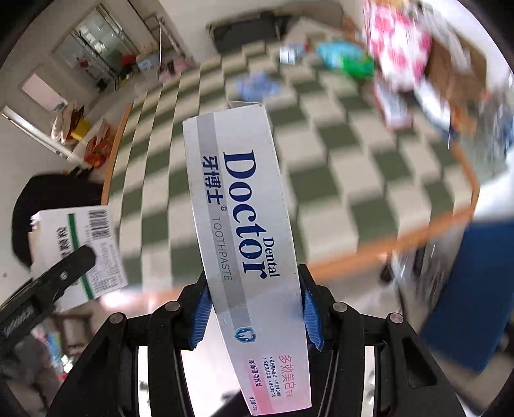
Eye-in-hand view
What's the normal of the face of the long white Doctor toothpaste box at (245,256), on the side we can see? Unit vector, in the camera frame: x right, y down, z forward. [0.05, -0.04, -1.00]
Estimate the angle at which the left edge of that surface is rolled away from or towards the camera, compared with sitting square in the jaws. 2° towards the camera
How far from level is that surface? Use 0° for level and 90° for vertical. 24°
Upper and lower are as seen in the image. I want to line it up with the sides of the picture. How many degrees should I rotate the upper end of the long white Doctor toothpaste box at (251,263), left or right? turn it 11° right
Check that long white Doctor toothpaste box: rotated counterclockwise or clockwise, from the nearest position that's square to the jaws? counterclockwise
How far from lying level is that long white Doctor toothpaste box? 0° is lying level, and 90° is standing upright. 20°
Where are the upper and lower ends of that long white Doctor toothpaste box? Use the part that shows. (223,108) and (283,413)
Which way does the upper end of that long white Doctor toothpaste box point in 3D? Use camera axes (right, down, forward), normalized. [-0.18, -0.98, 0.03]
